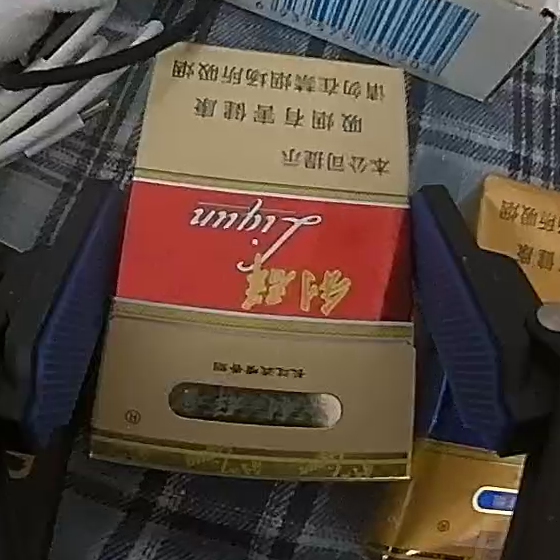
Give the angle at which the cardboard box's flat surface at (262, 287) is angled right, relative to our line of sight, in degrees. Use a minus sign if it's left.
3
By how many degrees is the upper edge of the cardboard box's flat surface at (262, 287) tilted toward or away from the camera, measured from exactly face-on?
away by 12°
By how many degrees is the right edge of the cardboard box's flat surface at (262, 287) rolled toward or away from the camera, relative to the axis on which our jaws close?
away by 2°
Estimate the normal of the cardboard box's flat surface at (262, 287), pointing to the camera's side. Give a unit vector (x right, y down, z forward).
(0.07, -0.22, -0.97)
